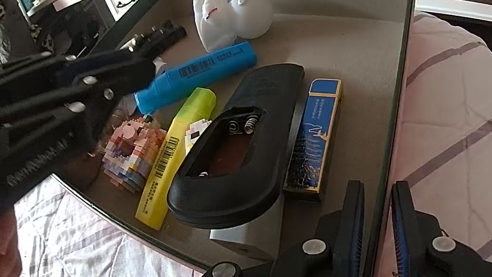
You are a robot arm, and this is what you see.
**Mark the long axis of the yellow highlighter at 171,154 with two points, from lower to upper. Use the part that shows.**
144,224 and 205,86

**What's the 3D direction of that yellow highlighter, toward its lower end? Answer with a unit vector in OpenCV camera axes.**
[-0.38, 0.86, -0.34]

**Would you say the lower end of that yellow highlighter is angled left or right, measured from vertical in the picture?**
Left.

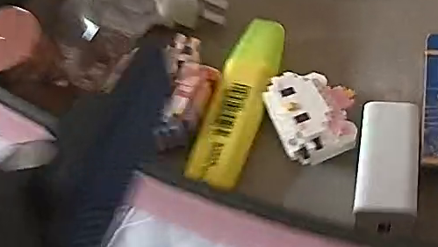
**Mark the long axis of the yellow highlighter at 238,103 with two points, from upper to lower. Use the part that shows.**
271,20 and 205,185

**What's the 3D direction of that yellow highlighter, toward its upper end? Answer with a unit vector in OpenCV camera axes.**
[0.36, -0.85, 0.38]

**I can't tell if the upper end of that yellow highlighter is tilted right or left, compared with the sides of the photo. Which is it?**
Right.

